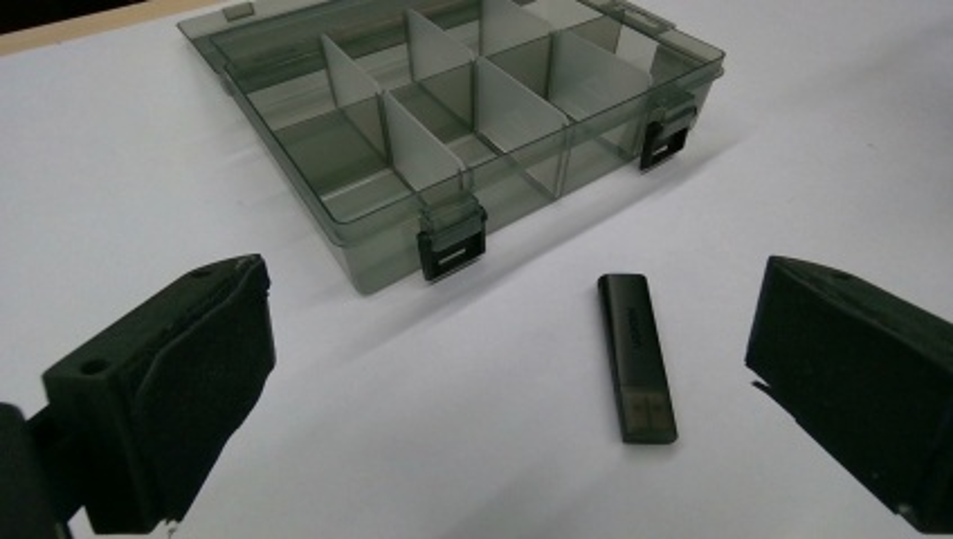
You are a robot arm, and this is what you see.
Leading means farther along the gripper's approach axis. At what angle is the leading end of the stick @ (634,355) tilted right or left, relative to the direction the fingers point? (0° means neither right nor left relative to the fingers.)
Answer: right by 1 degree
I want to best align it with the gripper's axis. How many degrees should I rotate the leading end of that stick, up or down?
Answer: turn it down by 36 degrees
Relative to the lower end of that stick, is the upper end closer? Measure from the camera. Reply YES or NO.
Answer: NO
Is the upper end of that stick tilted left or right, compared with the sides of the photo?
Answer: left
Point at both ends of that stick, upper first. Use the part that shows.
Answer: (618,272) and (651,444)
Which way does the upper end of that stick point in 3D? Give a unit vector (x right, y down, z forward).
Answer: (0.01, -0.81, 0.59)
